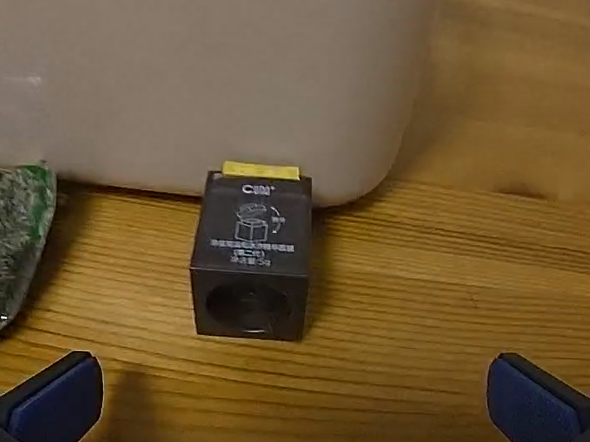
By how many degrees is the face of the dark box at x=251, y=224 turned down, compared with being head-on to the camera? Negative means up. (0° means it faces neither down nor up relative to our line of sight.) -43
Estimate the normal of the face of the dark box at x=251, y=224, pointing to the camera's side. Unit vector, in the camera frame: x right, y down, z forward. (0.05, -0.68, -0.73)
